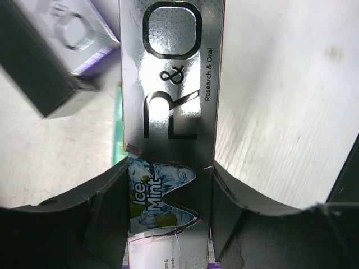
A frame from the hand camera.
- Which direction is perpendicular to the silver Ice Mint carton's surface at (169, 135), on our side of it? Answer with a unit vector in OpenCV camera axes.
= (-0.03, 0.26, -0.97)
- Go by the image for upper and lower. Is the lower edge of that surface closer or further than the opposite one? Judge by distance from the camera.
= Further.
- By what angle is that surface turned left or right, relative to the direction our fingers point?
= 2° left.
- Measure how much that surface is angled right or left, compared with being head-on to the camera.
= 5° left.
